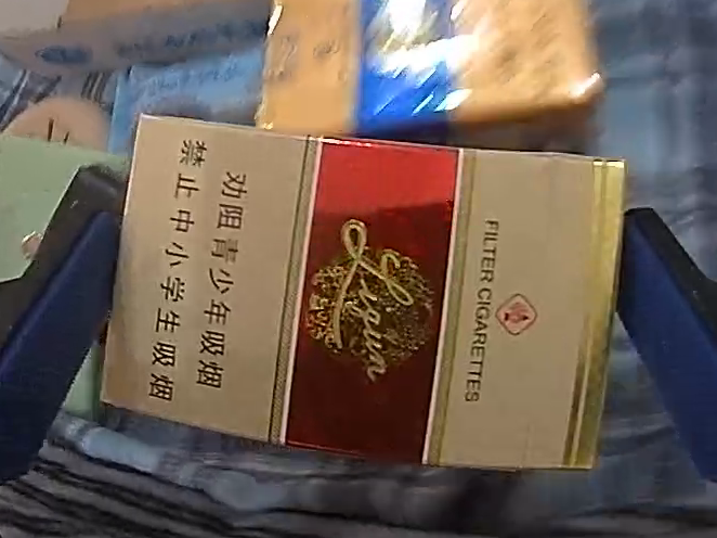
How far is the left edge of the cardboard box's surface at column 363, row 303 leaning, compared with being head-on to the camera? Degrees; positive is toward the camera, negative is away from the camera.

-5

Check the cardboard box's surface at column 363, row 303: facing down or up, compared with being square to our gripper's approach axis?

up

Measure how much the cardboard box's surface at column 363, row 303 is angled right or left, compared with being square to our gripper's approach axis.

7° left

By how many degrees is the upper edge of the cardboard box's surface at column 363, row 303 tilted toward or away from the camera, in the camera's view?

5° toward

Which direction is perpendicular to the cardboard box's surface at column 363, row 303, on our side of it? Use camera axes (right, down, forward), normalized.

(-0.09, 0.04, -0.99)

